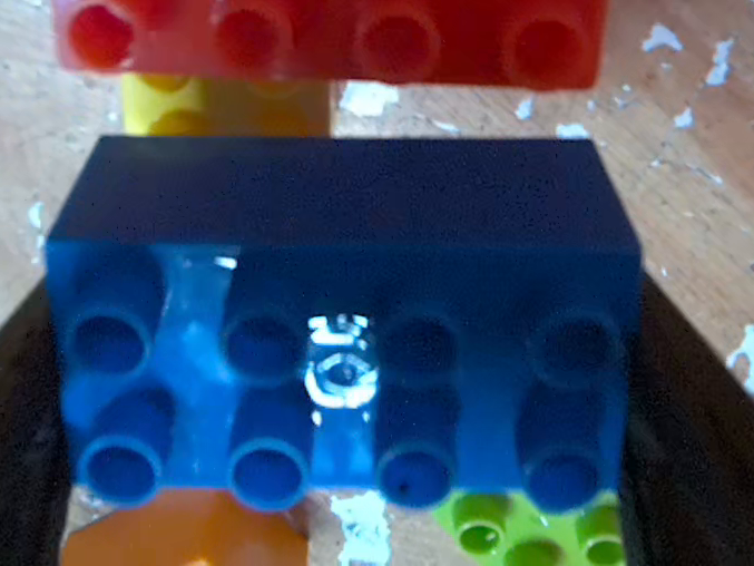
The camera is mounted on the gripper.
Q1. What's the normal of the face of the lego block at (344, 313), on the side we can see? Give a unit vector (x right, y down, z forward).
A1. x=0.02, y=0.65, z=-0.76

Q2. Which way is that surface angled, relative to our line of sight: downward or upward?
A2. downward

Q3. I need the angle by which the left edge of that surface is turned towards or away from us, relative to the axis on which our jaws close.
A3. 0°

